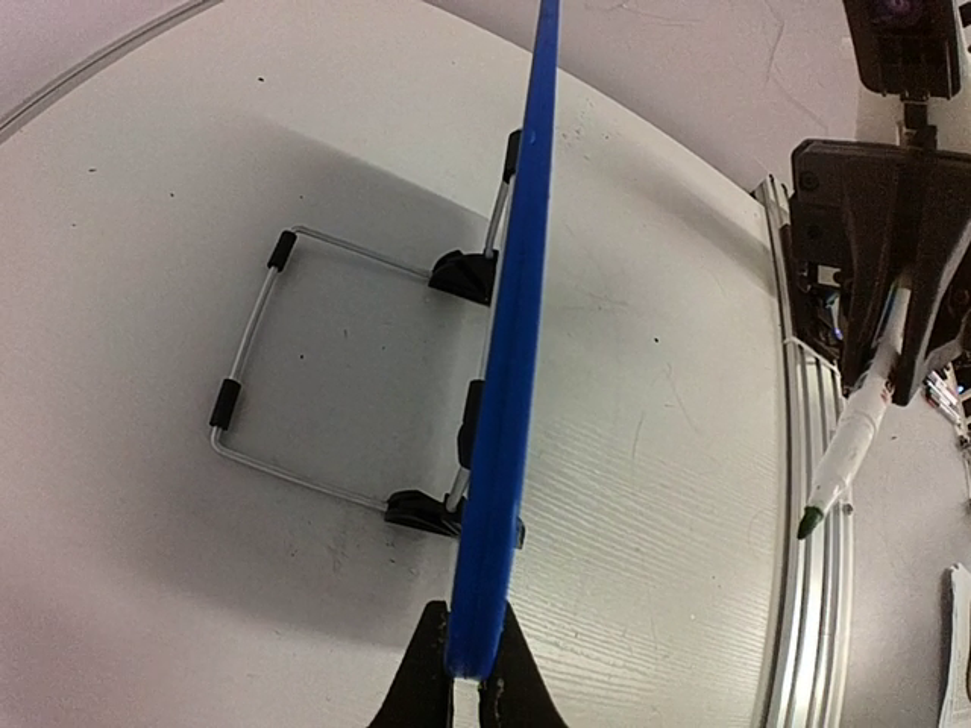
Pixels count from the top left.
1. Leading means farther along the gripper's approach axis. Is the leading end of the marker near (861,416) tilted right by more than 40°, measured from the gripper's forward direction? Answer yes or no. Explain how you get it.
Ends: upper (909,286); lower (799,539)
Axis, lower to upper (right, down, forward): x=0.72, y=-0.57, z=0.40
Fingers: x=-0.02, y=-0.45, z=0.89
Result: Yes.
